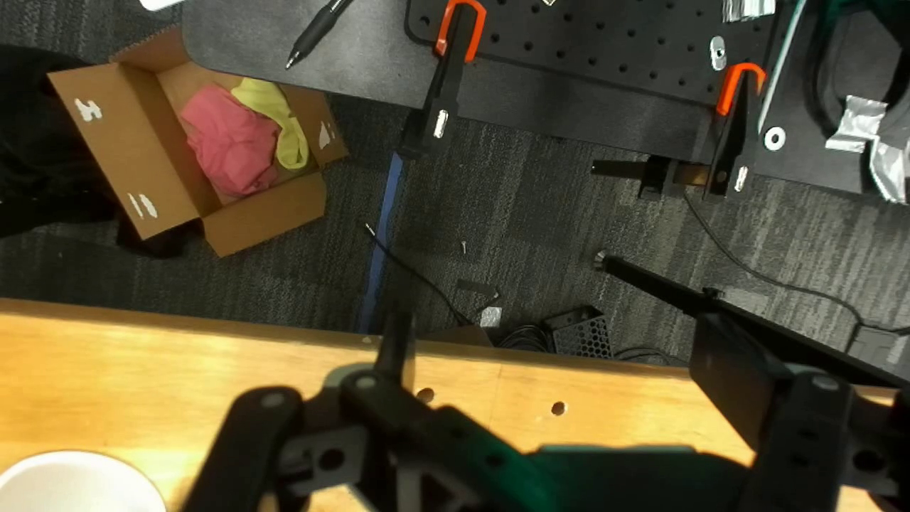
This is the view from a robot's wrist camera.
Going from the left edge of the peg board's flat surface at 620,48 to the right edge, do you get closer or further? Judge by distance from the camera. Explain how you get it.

Normal (right, down, forward): (0.17, 0.27, -0.95)
Result: further

